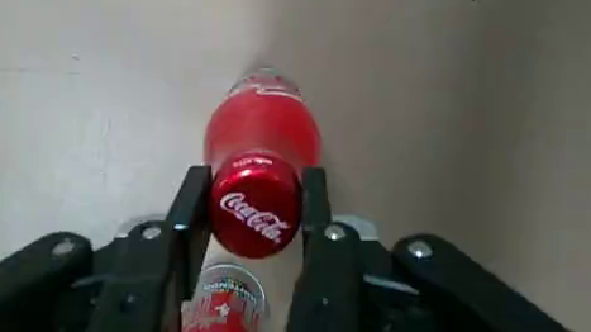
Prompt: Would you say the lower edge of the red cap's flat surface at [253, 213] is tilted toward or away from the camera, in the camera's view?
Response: away

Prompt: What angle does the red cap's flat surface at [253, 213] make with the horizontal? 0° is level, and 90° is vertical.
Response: 4 degrees

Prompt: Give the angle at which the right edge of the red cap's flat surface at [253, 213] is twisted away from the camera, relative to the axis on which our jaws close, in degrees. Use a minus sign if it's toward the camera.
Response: 2

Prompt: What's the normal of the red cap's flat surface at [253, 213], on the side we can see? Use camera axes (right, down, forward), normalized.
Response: [0.05, 0.34, -0.94]

